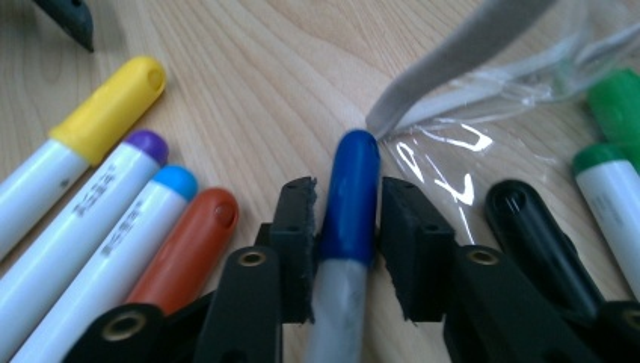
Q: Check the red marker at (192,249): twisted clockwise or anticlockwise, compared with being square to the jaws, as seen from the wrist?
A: Clockwise
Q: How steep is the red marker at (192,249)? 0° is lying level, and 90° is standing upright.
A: 1°
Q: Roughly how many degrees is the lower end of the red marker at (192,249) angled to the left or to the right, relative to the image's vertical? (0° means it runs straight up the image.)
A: To the left by 33°
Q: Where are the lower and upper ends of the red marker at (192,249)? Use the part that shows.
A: (150,314) and (229,192)
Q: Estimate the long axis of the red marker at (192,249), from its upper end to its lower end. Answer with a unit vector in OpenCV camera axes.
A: x=-0.42, y=0.80, z=-0.43
